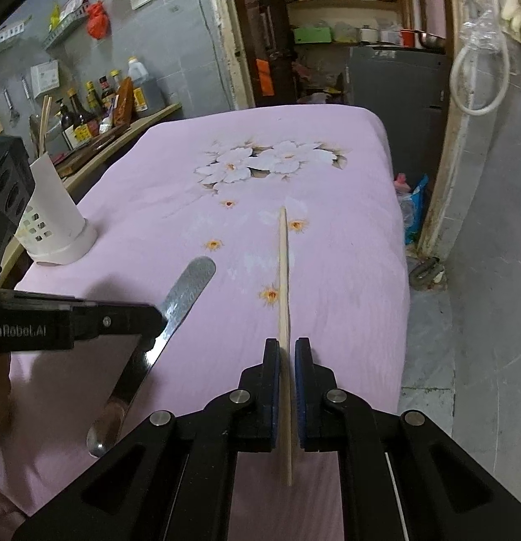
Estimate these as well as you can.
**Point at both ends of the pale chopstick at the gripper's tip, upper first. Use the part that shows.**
(x=282, y=206) and (x=287, y=485)

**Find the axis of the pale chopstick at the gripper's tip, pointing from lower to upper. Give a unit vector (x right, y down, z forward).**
x=0.05, y=-0.76, z=0.65

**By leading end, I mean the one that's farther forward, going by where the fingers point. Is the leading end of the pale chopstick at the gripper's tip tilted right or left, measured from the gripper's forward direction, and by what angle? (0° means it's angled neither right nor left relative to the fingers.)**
1° left.

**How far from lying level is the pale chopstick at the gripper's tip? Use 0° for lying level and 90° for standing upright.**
1°.

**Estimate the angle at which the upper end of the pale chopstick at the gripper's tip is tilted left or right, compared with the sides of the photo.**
1° left.

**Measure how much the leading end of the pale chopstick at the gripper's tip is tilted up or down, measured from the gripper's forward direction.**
37° up.

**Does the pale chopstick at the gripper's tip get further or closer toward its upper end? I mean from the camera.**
Further.

